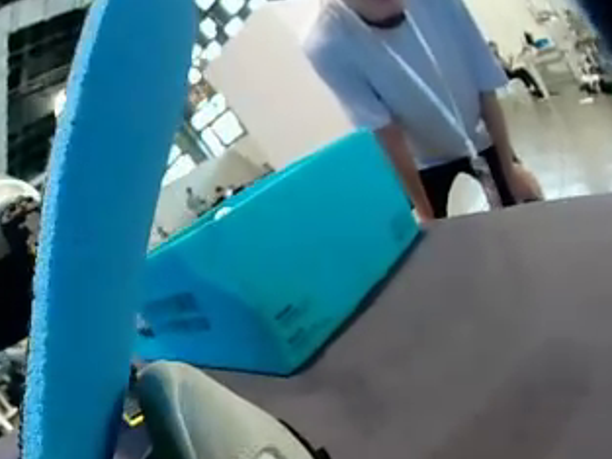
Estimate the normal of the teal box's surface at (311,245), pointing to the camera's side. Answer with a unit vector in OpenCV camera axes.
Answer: (0.68, -0.23, -0.69)
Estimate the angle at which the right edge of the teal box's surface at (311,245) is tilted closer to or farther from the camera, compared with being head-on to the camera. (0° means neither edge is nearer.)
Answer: 45 deg farther from the camera
